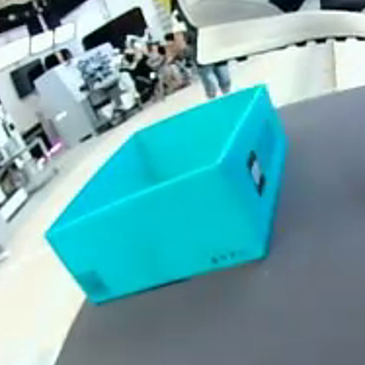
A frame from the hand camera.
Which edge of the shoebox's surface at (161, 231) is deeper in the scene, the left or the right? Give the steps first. Normal (right, down, forward): (-0.26, 0.48, -0.84)
Result: the left edge
